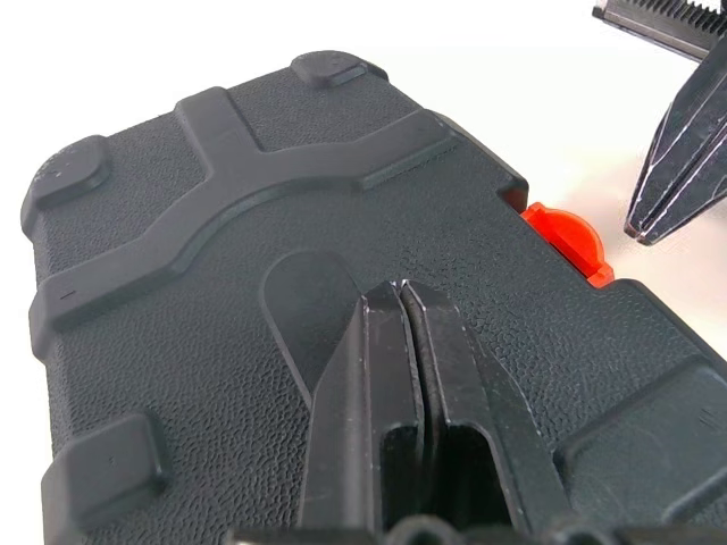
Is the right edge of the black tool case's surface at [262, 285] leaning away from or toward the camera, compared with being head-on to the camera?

toward the camera

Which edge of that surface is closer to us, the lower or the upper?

the lower edge

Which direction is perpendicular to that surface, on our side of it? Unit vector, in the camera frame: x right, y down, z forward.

[-0.10, -0.57, -0.81]

